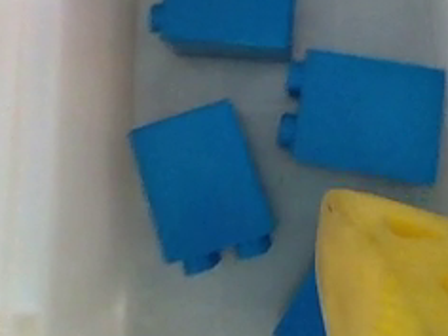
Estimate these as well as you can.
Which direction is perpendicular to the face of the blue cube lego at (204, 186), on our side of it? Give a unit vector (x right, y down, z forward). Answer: [-0.09, 0.00, -1.00]
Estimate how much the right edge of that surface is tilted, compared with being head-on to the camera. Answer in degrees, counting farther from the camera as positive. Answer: -7
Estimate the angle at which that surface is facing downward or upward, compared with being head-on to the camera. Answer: 2° down.
